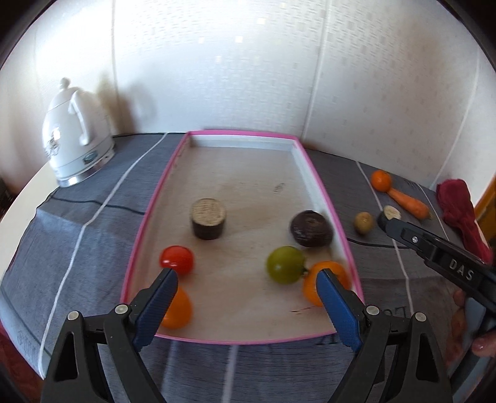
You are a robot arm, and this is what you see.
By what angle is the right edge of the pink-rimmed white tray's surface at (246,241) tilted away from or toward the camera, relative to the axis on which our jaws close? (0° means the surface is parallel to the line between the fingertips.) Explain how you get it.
Normal (right, down, forward): [0.09, -0.71, -0.69]
Line between the fingertips: [1.00, 0.01, 0.02]
Result: Away from the camera by 4°.
